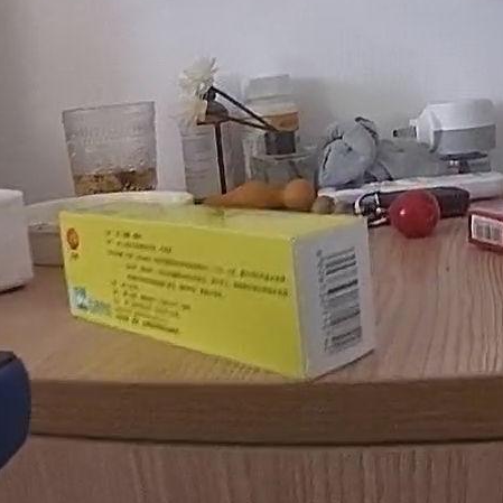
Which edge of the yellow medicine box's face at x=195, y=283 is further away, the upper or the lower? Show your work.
Normal (right, down, forward): x=-0.73, y=0.20, z=-0.65
Result: the lower edge
